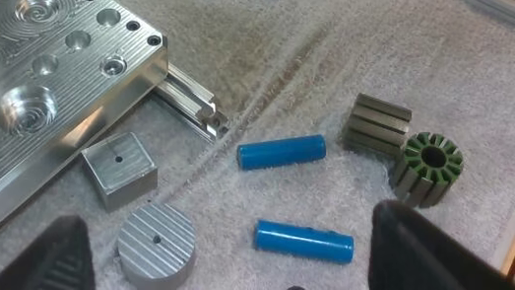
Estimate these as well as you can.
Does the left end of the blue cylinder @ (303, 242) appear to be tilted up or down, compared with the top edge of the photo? Up
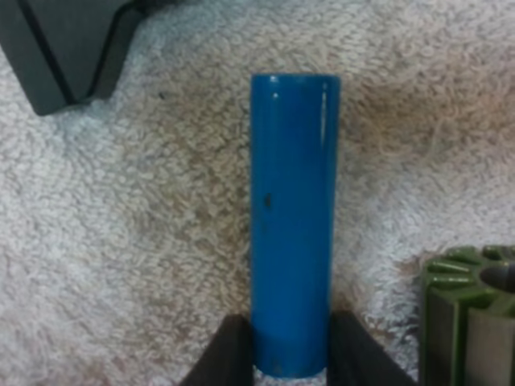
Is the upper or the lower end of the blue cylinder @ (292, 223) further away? Lower
